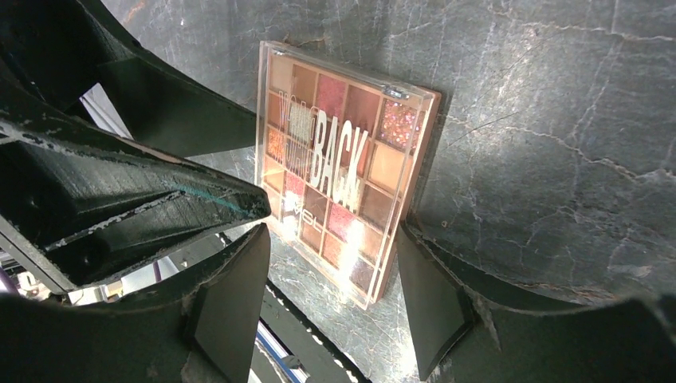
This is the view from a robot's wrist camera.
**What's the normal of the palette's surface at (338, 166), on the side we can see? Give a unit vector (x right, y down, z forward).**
x=-0.70, y=0.23, z=-0.67

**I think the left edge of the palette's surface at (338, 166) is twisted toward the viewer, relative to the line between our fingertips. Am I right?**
No

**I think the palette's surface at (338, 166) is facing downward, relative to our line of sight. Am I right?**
Yes

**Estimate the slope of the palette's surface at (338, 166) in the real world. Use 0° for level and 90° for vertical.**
1 degree

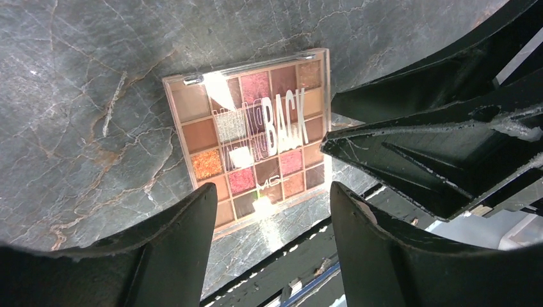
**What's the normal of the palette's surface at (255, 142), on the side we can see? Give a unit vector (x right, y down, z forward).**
x=0.47, y=0.35, z=-0.81

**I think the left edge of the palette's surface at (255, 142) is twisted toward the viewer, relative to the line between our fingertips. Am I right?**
Yes

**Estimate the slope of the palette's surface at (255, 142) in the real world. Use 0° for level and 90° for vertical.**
1 degree

